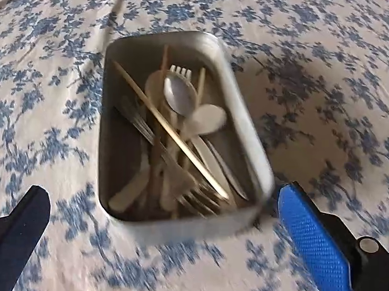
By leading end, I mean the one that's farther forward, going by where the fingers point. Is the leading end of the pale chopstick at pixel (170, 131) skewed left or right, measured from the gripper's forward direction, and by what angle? 35 deg left
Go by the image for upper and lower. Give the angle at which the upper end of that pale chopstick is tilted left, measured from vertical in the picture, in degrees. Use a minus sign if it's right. 40
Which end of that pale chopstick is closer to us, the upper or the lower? The lower end
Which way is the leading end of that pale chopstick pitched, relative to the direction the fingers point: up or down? Up
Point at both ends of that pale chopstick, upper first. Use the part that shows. (113, 61) and (228, 200)
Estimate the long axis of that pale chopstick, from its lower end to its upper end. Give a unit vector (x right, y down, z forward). (-0.58, -0.67, 0.47)
